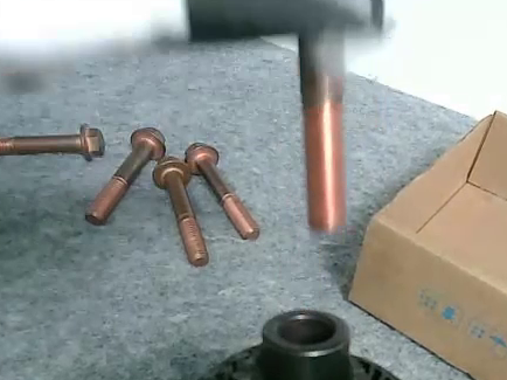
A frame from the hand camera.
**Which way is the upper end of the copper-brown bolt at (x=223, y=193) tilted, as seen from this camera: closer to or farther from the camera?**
farther from the camera

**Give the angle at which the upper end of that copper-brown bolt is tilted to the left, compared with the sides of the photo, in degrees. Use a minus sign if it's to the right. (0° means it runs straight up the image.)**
33

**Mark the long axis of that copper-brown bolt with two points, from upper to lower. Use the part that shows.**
(x=191, y=144) and (x=254, y=239)

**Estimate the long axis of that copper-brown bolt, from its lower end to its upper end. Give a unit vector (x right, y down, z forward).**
x=-0.43, y=-0.61, z=0.67

